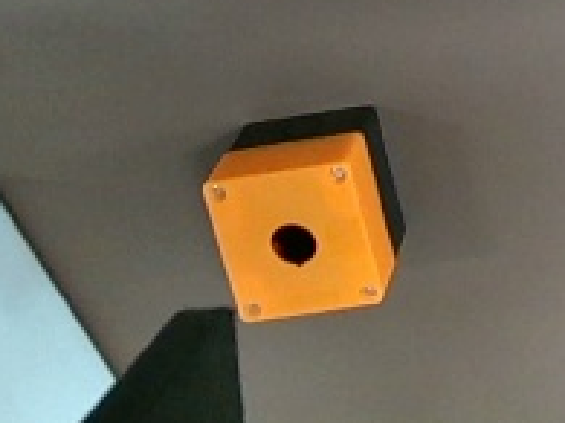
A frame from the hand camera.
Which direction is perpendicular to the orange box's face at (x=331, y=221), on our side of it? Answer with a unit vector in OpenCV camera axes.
[-0.26, 0.50, -0.83]

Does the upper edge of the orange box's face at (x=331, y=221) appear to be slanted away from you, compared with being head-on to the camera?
No.

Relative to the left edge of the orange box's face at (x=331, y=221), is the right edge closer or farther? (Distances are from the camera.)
Closer.

